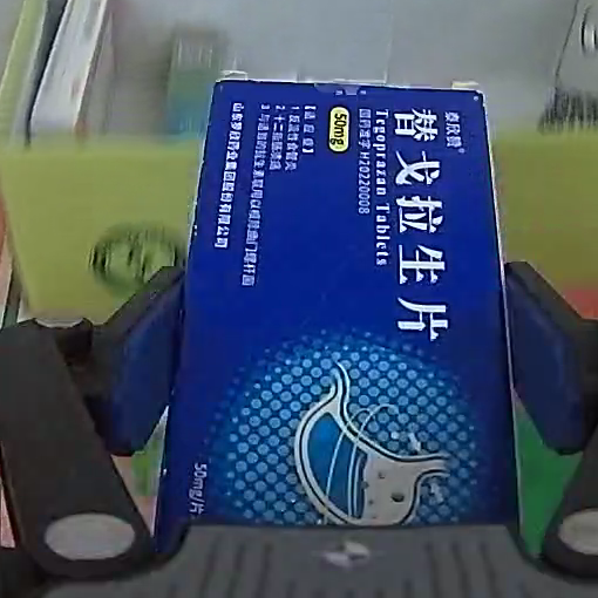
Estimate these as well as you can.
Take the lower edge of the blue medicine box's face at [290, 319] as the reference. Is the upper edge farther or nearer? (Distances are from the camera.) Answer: Farther.
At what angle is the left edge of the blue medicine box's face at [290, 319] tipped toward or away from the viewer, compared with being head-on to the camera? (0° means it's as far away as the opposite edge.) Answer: 3° away.
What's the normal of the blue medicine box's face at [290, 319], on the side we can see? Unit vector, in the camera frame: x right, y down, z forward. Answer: (-0.04, -0.49, -0.87)
